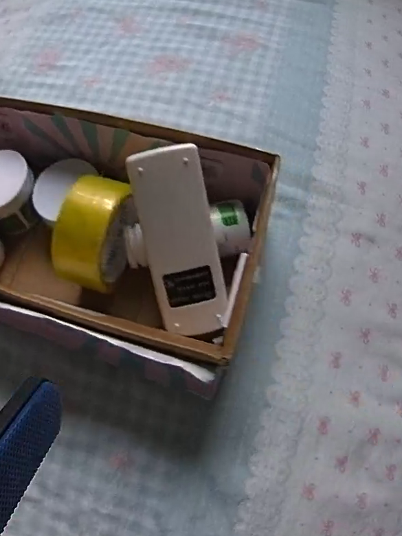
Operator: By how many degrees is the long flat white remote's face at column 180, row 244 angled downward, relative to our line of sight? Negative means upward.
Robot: 12
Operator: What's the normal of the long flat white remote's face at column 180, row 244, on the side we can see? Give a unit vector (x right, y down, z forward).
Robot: x=0.05, y=0.25, z=-0.97
